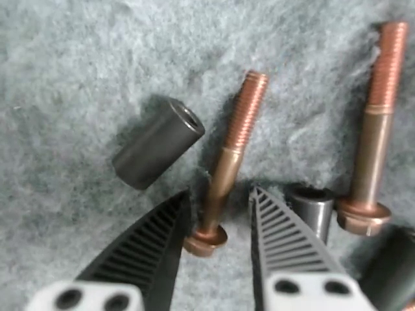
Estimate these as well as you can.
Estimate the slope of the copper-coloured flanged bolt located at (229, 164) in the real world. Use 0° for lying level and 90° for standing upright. 1°.
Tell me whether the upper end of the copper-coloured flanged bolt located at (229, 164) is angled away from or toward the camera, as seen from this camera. Toward the camera.
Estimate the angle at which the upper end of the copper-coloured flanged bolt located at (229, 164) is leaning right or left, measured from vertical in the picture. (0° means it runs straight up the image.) 17° right.
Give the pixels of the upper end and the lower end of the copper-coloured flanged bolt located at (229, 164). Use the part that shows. (257, 72) and (200, 257)
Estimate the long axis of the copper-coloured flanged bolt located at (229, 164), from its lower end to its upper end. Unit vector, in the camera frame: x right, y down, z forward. [0.26, -0.92, -0.29]
